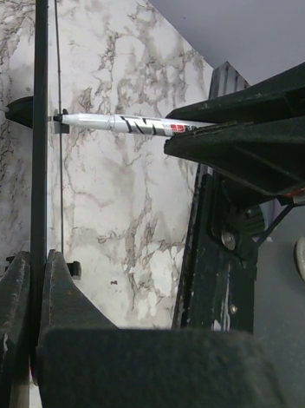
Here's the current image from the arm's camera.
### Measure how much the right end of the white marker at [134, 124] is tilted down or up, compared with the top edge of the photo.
4 deg down

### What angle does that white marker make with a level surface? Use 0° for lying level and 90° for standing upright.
27 deg

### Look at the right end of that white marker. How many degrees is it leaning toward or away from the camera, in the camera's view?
17 deg away

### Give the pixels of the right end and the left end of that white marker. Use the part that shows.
[212, 130] and [61, 119]

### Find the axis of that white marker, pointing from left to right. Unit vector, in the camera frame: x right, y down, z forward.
(0.94, 0.04, 0.34)

